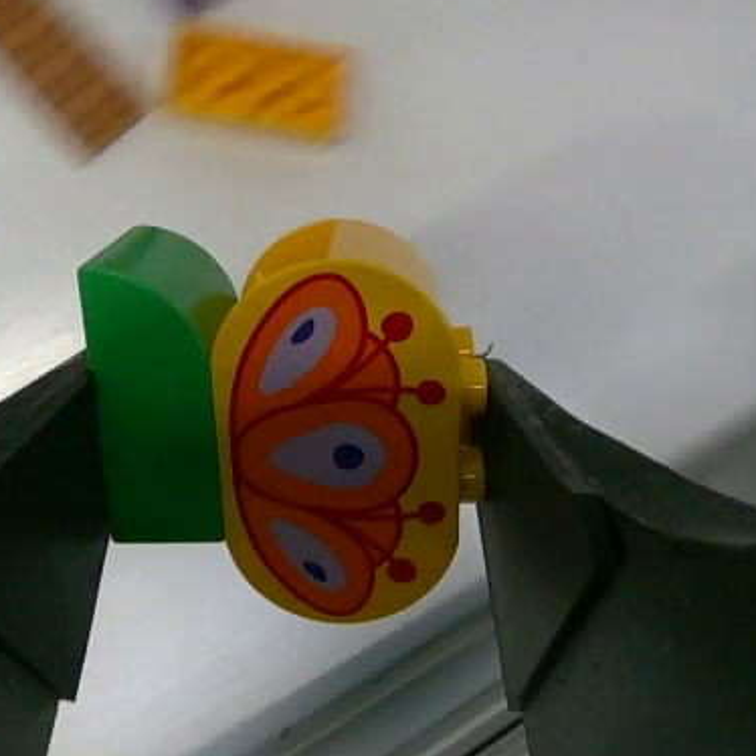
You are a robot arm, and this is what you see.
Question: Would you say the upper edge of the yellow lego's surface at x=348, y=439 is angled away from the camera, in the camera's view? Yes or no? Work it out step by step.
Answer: Normal (right, down, forward): x=0.00, y=0.32, z=-0.95
Result: No

